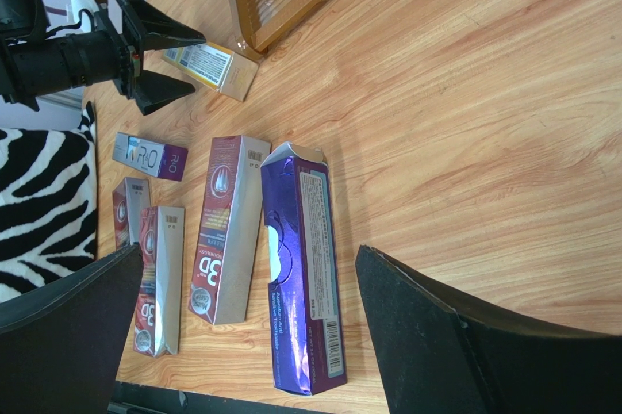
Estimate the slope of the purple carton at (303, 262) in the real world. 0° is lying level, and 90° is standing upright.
0°
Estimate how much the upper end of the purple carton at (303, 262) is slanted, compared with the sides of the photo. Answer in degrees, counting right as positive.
-5
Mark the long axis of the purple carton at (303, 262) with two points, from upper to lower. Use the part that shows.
(294, 141) and (314, 394)
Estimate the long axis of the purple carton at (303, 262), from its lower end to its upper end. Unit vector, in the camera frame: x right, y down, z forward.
x=-0.08, y=-0.97, z=0.21
